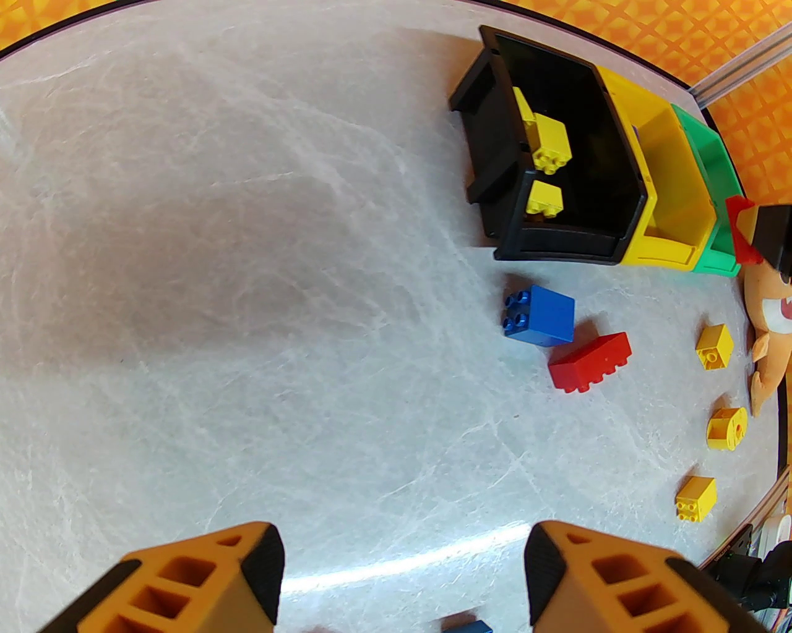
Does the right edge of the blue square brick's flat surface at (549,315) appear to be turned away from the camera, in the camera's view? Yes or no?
yes
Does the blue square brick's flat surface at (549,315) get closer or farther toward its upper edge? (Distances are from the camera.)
farther
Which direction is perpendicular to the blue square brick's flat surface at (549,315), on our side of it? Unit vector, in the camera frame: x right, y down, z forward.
x=0.25, y=-0.18, z=-0.95
